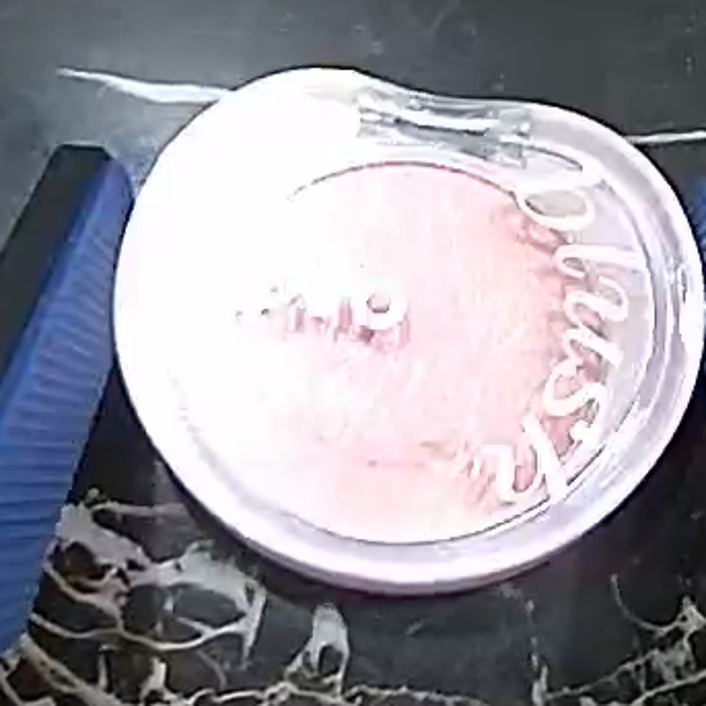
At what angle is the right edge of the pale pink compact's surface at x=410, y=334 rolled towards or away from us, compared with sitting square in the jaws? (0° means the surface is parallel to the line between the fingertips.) 1 degree towards.
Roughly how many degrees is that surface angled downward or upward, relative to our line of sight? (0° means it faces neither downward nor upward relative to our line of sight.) 17 degrees up.
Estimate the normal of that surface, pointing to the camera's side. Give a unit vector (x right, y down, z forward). [-0.03, -0.27, -0.96]
